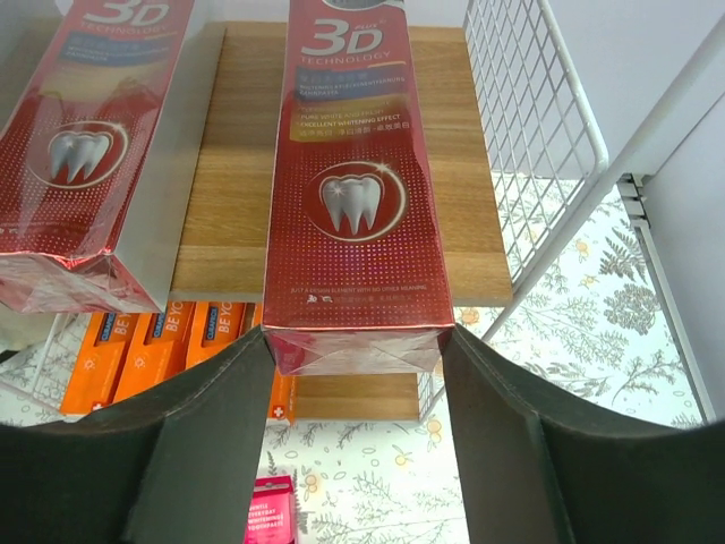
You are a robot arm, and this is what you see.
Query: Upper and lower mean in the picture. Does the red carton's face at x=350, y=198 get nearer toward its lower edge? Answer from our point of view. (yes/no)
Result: yes
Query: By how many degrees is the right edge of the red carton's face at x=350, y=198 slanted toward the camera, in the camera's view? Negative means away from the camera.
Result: 2
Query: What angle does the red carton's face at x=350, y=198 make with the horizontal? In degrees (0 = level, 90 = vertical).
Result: 3°
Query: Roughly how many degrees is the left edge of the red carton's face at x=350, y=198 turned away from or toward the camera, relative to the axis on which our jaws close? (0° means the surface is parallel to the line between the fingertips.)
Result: 0°
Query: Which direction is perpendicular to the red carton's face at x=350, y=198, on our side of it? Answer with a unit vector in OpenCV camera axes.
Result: (-0.01, -0.50, -0.87)
